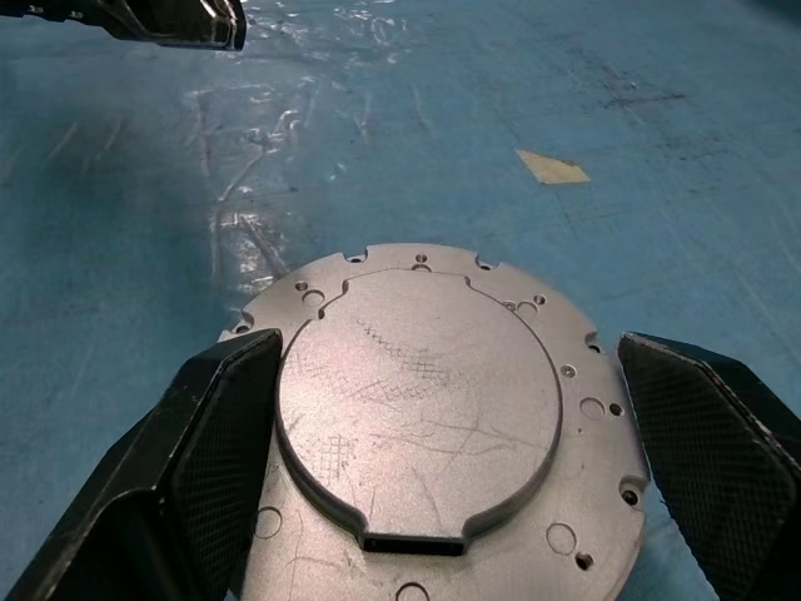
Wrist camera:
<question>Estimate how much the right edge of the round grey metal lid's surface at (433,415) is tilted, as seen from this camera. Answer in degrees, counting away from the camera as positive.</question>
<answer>5</answer>
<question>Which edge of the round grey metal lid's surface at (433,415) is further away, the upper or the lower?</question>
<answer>The upper edge.</answer>
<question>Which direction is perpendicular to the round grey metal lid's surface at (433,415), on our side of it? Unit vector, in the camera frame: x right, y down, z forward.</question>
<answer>[0.02, -0.69, -0.73]</answer>
